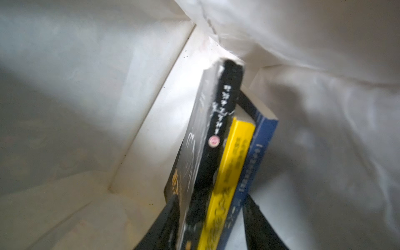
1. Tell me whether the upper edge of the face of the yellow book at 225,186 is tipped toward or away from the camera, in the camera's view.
toward
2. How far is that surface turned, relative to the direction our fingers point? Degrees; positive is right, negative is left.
5
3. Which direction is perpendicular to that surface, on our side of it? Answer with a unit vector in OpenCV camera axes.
[0.04, 0.25, -0.97]
